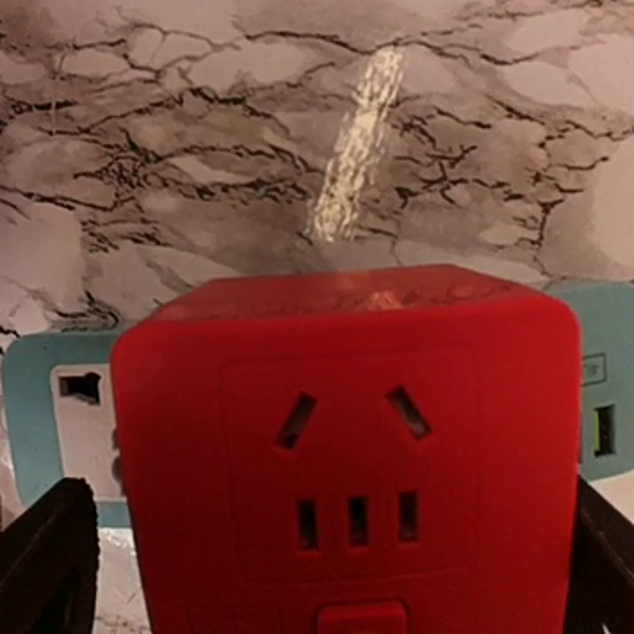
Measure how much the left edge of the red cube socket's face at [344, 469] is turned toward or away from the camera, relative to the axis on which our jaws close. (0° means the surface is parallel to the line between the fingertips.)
0°
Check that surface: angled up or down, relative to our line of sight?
down
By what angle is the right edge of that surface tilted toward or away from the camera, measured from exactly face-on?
4° away
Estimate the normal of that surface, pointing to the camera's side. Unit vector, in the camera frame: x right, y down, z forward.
[0.03, 0.15, -0.99]
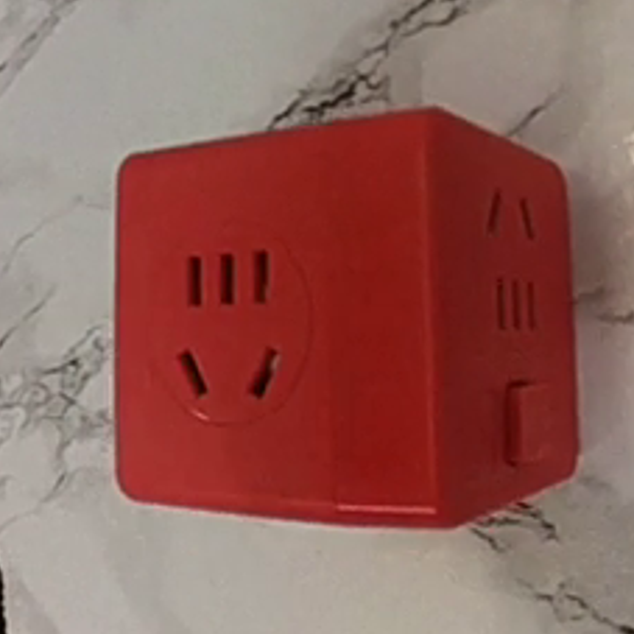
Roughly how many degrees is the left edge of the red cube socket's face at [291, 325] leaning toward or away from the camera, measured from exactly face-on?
33° away
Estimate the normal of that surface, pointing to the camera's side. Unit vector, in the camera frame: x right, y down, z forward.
[-0.53, -0.03, -0.85]
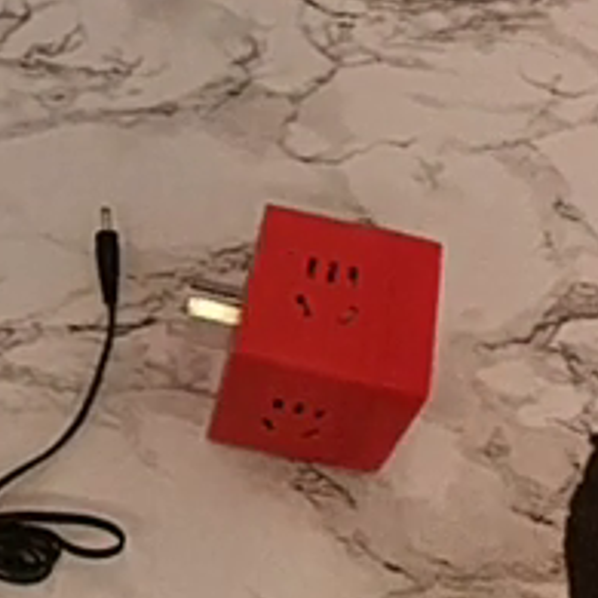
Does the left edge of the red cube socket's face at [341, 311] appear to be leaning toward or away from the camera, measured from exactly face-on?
toward
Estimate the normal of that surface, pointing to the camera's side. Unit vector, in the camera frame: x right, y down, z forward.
[0.20, -0.52, -0.83]
